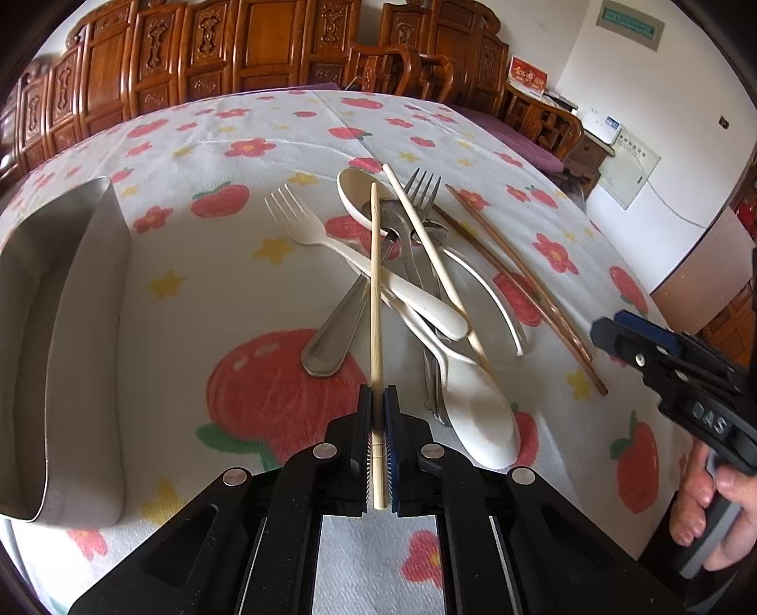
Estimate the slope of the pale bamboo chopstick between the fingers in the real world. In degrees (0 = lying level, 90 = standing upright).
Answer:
4°.
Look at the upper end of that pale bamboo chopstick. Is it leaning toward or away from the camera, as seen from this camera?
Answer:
Away.
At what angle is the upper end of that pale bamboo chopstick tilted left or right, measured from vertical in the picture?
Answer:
1° left.
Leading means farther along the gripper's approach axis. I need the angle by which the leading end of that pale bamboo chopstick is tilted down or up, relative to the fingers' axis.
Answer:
45° up.
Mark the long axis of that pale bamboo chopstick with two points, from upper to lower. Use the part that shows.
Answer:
(375, 182) and (378, 509)
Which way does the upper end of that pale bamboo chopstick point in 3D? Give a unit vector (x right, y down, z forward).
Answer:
[-0.01, -0.84, 0.54]
